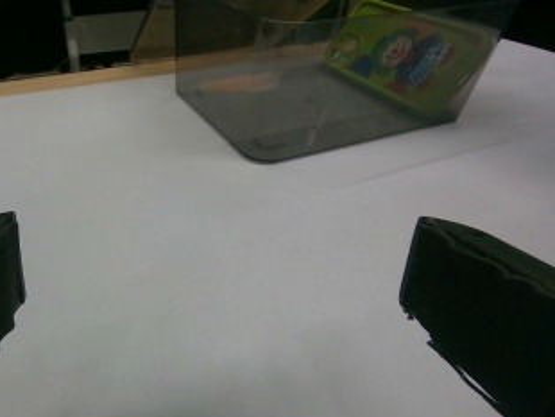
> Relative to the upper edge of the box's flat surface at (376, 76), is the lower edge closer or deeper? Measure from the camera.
deeper
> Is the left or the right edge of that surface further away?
right
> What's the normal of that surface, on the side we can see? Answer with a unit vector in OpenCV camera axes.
(0.54, 0.60, -0.59)
